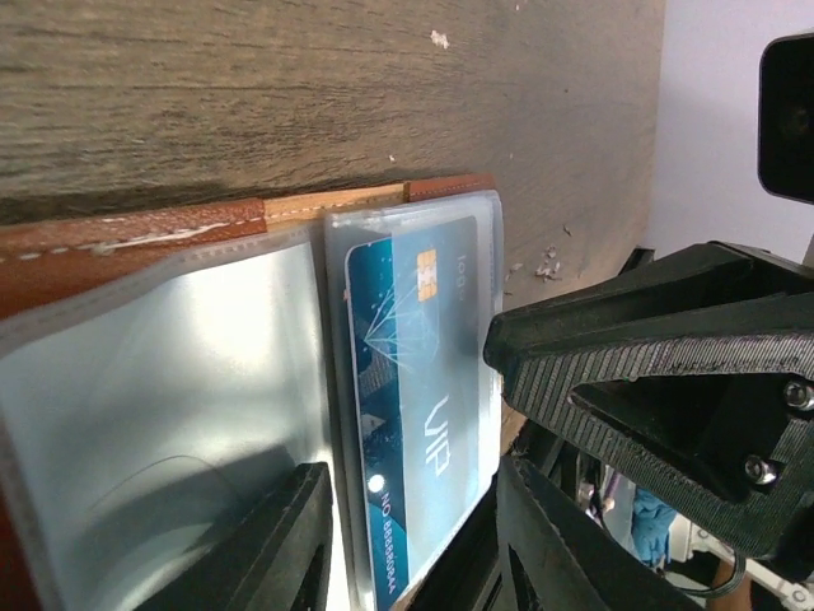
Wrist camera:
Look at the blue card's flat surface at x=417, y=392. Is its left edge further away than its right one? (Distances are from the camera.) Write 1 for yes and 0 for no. 0
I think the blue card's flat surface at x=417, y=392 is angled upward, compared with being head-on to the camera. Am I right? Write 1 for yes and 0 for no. 0
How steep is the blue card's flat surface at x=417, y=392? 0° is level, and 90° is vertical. 2°
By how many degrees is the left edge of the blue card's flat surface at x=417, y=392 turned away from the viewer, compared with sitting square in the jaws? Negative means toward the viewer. -57
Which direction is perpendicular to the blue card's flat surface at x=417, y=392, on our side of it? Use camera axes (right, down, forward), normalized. [0.83, 0.12, -0.54]
